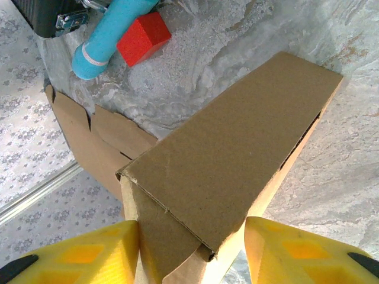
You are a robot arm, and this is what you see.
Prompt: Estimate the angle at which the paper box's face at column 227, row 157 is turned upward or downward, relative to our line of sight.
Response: up by 37°

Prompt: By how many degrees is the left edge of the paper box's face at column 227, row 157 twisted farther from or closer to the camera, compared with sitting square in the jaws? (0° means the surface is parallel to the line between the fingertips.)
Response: closer by 5°

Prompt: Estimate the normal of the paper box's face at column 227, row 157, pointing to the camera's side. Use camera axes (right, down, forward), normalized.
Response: x=0.06, y=-0.65, z=-0.76

